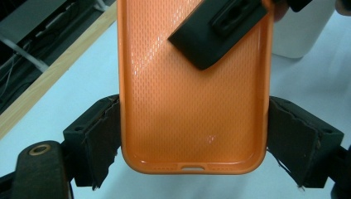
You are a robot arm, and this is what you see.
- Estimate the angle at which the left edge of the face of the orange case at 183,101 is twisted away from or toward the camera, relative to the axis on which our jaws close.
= 1 deg away.
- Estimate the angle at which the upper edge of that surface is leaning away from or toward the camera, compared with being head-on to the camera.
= 2 deg away.
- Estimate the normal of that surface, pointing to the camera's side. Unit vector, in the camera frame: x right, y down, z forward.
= [-0.02, -0.04, -1.00]
